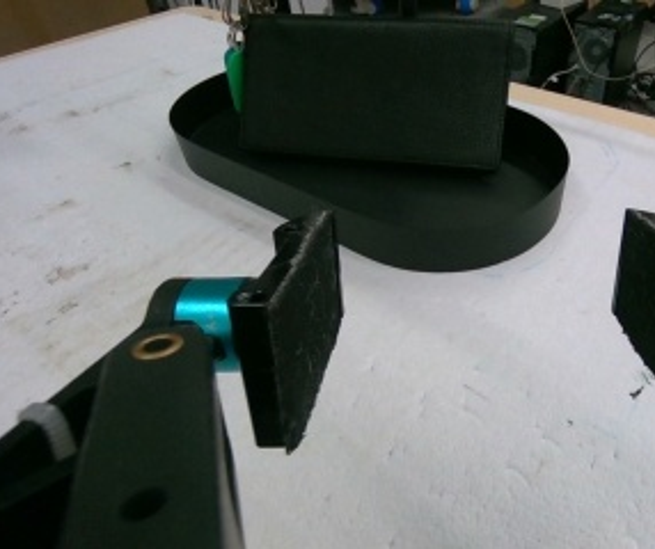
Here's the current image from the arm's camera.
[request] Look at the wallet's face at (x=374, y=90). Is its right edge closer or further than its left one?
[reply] Closer.
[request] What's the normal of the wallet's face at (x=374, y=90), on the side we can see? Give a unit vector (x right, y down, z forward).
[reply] x=-0.39, y=0.14, z=-0.91
